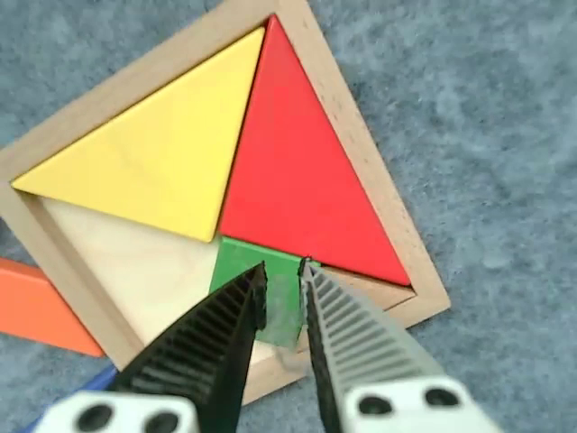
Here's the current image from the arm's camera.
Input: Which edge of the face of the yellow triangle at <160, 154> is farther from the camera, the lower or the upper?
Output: lower
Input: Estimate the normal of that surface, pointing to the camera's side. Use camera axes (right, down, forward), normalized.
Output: [-0.04, 0.28, -0.96]
